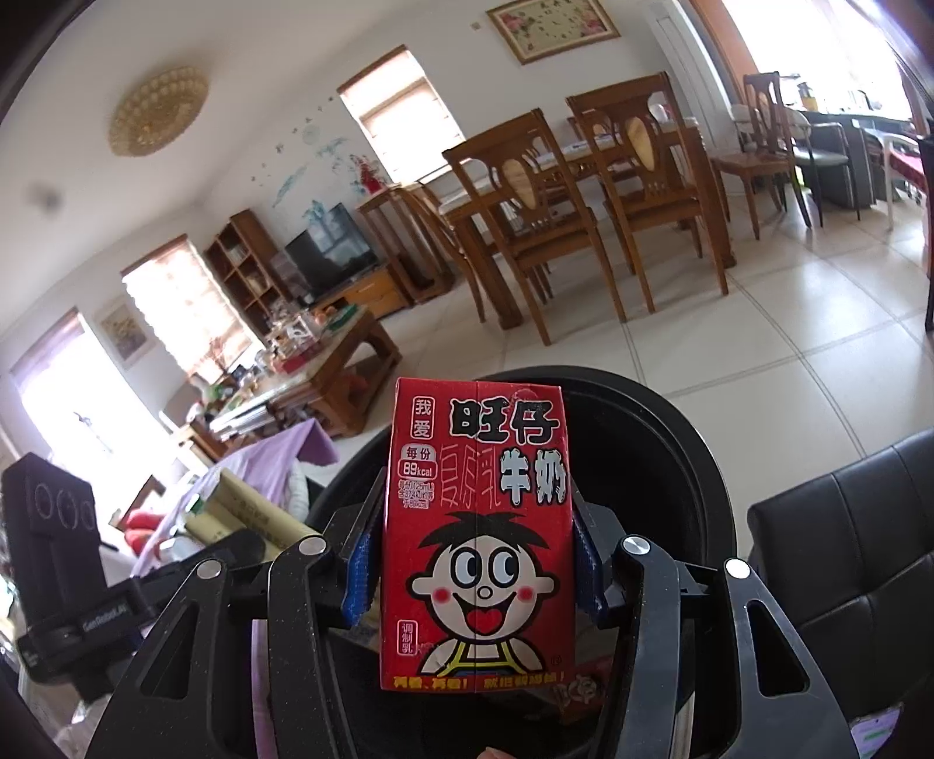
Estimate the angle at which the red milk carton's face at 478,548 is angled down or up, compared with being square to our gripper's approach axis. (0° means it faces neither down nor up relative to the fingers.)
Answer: Up by 43°
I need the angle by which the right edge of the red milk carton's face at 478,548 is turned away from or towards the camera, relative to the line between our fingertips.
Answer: 0°
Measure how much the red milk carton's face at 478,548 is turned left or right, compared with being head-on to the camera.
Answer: Right by 2°
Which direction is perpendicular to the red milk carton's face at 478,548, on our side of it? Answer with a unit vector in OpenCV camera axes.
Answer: x=0.00, y=-0.50, z=-0.87
